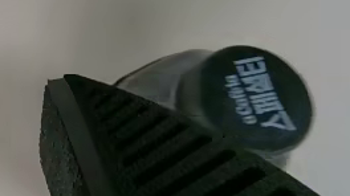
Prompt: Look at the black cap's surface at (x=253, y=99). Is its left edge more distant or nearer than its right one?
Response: Nearer

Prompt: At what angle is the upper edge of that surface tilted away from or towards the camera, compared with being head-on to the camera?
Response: Away by 18°

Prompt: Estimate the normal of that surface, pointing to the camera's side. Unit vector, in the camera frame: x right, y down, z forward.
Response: [0.30, -0.28, -0.91]

